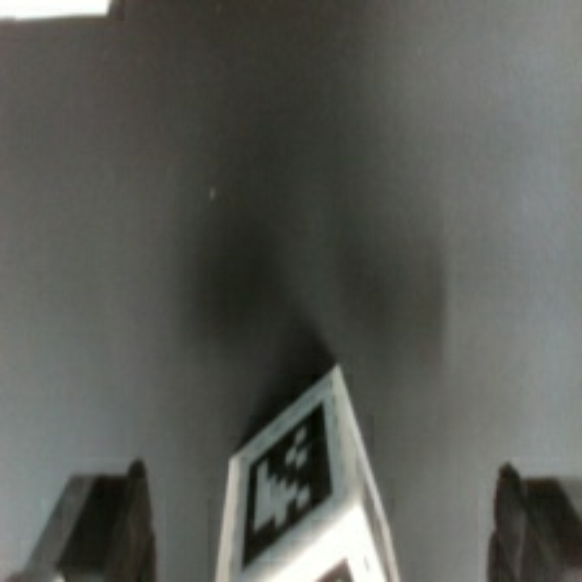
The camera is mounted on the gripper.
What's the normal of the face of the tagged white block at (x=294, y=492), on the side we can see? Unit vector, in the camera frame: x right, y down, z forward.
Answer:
x=-0.45, y=-0.83, z=-0.33
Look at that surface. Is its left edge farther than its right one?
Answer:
Yes
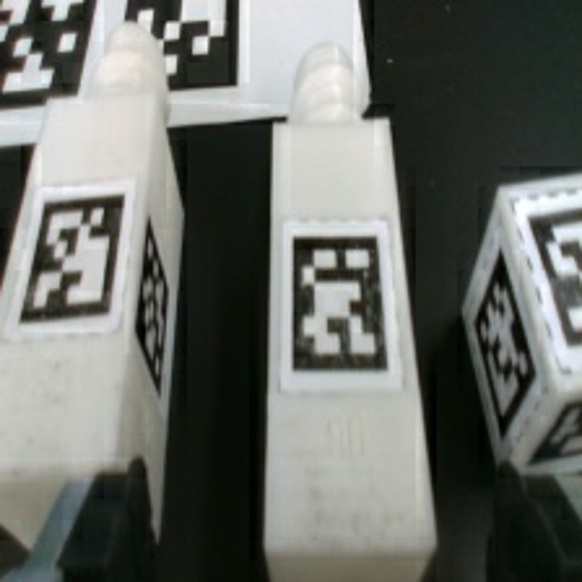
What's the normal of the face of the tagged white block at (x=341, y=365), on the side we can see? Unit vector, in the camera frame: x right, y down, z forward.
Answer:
x=-0.03, y=-0.58, z=-0.82
